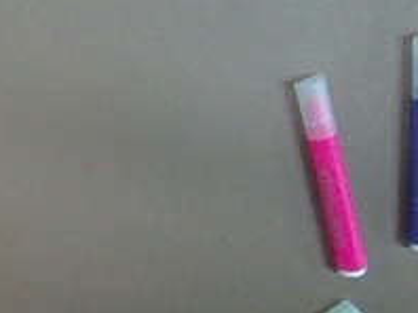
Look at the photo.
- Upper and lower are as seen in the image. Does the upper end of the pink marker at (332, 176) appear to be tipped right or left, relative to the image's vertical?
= Left.
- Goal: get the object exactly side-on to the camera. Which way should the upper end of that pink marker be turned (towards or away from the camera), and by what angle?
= Turn it 23° away from the camera.
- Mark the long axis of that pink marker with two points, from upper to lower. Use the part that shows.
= (310, 76) and (353, 276)
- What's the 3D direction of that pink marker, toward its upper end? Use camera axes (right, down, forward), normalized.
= x=-0.24, y=-0.91, z=-0.35
